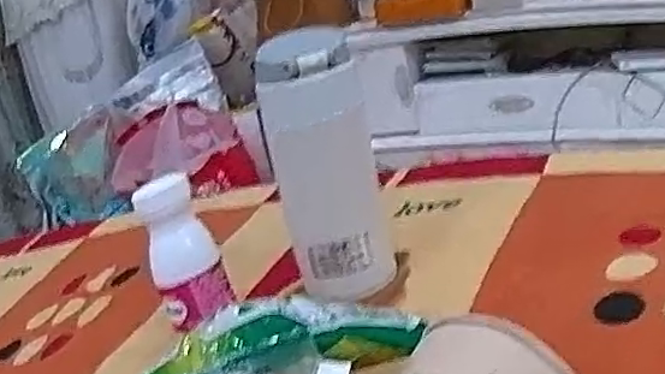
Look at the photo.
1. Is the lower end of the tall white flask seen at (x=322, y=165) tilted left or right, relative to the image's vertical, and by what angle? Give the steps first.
Ends: lower (x=355, y=299); upper (x=294, y=31)
Result: 13° right
